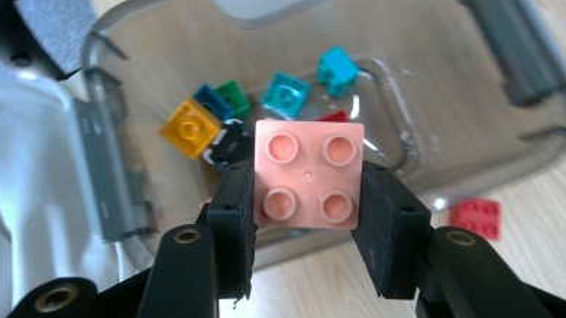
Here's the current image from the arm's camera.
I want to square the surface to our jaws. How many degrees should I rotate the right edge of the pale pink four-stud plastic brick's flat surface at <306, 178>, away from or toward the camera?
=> Turn it 3° away from the camera
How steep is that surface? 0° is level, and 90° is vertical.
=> 15°
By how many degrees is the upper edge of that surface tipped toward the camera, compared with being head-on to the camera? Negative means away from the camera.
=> 6
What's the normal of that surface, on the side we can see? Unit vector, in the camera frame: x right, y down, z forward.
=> [-0.02, 0.05, -1.00]
